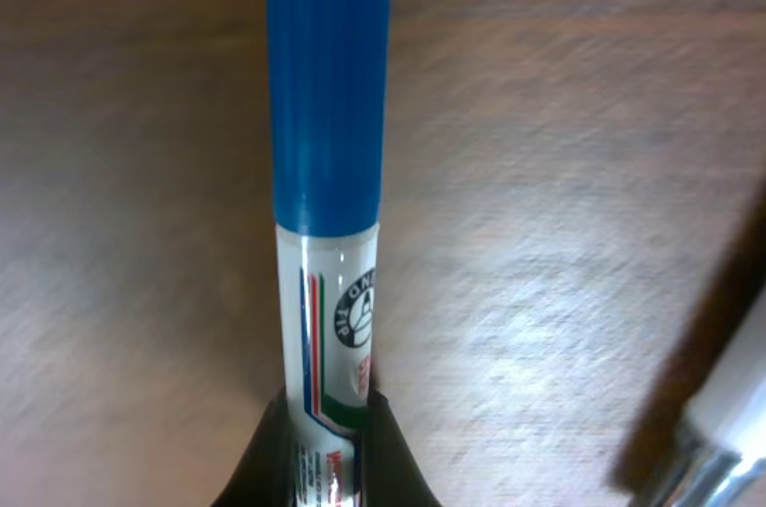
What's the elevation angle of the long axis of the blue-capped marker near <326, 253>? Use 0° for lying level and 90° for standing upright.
9 degrees.

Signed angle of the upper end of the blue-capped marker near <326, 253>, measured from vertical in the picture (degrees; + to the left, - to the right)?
0

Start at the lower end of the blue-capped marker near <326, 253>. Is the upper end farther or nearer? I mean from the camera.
Nearer.

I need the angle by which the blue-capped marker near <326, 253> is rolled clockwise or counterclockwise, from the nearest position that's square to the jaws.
0 degrees.

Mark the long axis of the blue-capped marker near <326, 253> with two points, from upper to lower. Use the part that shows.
<325, 0> and <328, 506>

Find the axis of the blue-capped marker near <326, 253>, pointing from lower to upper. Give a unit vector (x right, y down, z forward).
x=0.04, y=-0.92, z=-0.38

